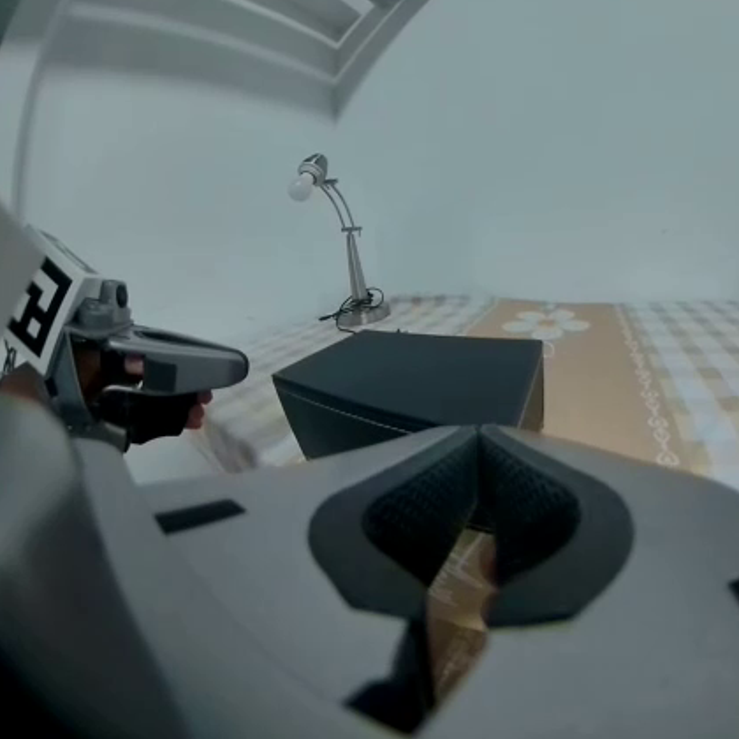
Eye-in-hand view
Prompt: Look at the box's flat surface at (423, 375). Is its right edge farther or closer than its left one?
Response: closer

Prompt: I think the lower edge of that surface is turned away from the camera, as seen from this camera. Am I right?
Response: no

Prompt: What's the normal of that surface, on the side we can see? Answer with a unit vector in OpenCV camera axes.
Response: x=-0.25, y=-0.87, z=-0.43

